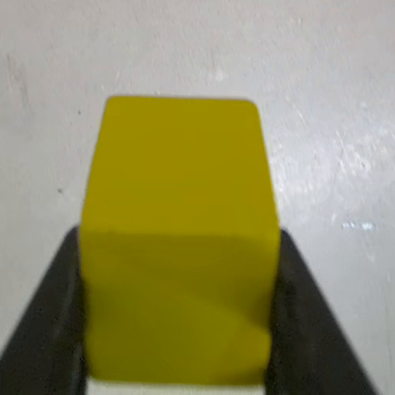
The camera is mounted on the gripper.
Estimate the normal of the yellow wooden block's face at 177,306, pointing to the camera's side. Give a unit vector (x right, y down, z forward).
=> (0.00, 0.63, -0.78)
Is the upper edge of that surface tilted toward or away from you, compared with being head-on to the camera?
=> Toward me
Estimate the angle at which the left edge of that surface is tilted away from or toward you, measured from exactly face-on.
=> Away from me by 3°
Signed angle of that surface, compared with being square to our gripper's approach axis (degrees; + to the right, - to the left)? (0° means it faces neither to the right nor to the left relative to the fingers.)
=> -2
